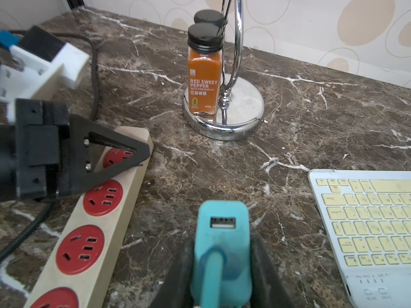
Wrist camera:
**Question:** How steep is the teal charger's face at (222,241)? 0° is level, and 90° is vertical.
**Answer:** 7°.

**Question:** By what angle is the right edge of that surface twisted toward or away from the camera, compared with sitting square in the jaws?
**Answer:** 1° away.

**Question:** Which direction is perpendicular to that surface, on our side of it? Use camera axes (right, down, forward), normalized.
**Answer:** x=-0.05, y=-0.50, z=-0.87

